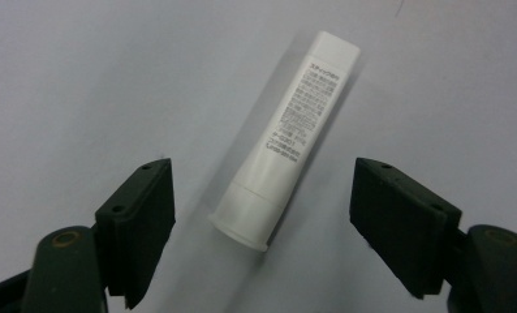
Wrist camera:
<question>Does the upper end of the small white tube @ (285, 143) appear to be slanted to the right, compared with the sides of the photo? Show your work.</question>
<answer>Ends: upper (342, 40); lower (232, 238)
Result: yes</answer>
